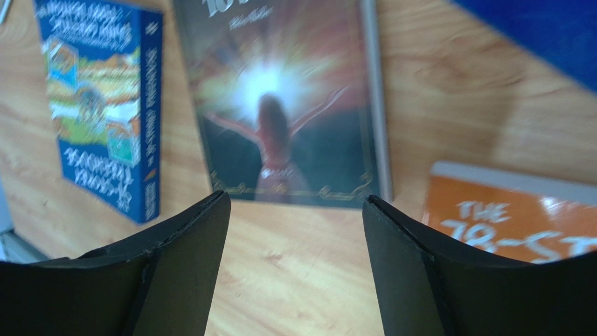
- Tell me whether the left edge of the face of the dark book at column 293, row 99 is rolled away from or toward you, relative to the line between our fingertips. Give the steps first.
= Normal (right, down, forward): [-0.52, 0.27, -0.81]
Line between the fingertips: [1.00, -0.01, 0.00]
Result: Away from me
